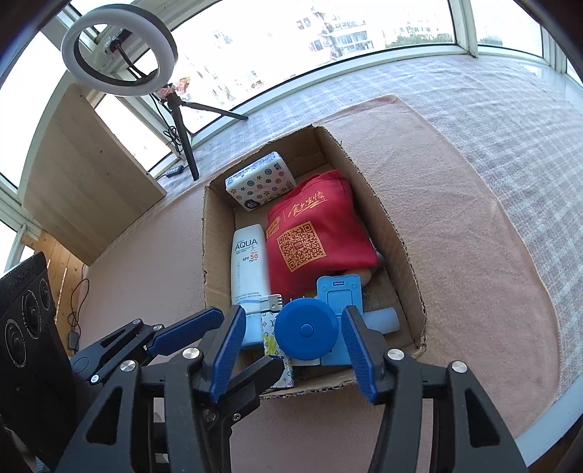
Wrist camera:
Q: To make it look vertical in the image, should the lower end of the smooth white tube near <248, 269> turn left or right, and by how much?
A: Turn it 3 degrees right.
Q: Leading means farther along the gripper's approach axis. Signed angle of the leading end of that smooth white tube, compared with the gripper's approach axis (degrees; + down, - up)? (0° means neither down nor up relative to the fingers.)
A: -40
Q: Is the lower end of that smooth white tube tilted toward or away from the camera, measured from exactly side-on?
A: Toward.
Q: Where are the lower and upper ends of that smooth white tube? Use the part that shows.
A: <247, 314> and <251, 223>
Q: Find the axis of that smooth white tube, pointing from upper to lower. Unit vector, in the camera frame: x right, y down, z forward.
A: (0.06, 0.77, -0.63)
